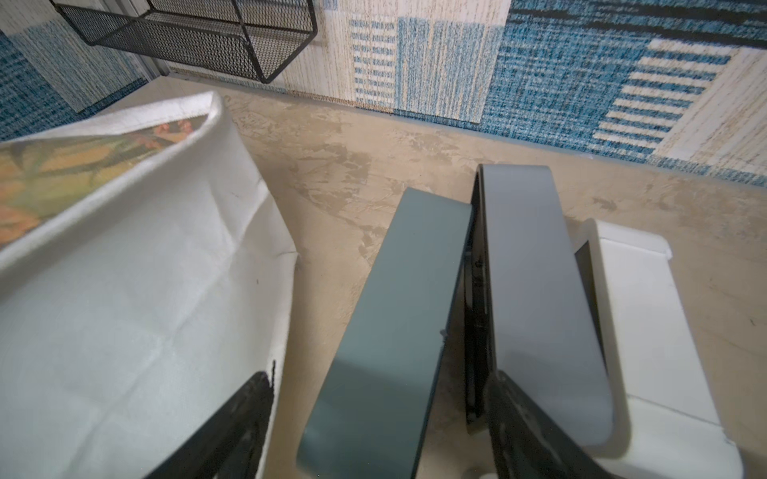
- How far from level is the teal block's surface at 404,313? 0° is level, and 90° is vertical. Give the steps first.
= Normal (right, down, forward): x=-0.01, y=-0.58, z=-0.82
Up: x=-0.04, y=-0.59, z=-0.80
Result: 2 degrees
